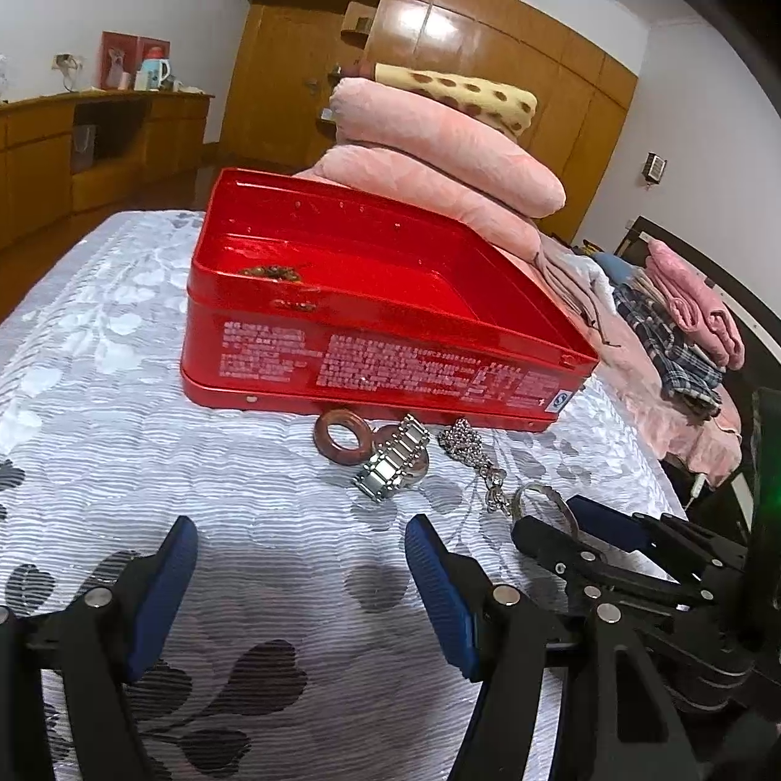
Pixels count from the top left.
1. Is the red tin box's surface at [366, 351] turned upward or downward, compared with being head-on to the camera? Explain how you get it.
Normal (right, down, forward): [0.28, 0.68, -0.67]
Result: downward
